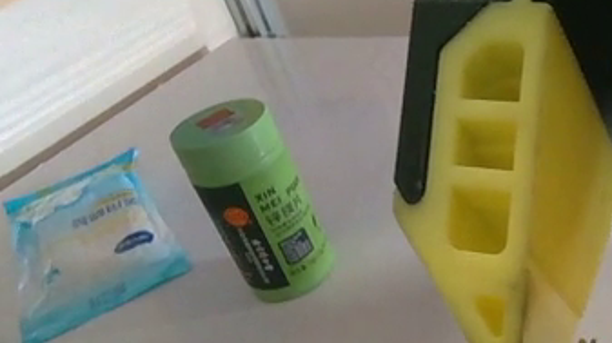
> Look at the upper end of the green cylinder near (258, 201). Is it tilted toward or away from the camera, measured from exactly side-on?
toward
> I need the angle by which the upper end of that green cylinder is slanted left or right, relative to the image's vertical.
29° left
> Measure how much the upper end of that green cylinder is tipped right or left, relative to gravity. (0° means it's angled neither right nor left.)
3° left
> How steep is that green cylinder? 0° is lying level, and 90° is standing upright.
87°
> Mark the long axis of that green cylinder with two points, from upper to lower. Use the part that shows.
(207, 108) and (307, 291)
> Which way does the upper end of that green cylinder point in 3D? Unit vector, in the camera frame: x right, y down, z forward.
[-0.38, -0.81, -0.44]
